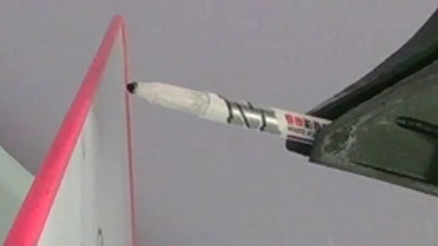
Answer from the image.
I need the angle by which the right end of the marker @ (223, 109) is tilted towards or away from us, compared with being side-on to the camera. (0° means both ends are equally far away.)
29° away
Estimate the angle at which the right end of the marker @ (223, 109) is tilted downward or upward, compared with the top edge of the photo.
13° down
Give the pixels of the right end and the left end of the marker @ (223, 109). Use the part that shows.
(325, 134) and (127, 87)
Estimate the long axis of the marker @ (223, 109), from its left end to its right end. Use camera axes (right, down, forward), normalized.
(0.86, 0.21, 0.47)
